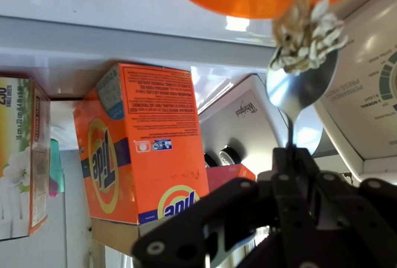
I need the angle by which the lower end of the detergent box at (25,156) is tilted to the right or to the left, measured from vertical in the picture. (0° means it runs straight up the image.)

0 degrees.

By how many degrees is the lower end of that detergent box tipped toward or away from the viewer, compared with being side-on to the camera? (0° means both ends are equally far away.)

Toward by 5 degrees.

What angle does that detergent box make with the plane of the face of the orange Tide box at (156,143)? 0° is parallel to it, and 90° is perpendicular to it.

2 degrees.

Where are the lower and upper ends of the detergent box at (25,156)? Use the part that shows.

(25,236) and (25,78)

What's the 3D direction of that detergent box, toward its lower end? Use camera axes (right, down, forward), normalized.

x=0.07, y=0.99, z=-0.12

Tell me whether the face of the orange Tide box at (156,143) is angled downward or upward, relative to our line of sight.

Up.

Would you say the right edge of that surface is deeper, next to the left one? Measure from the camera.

Yes.

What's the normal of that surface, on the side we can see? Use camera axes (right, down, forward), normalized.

x=0.55, y=-0.17, z=-0.81

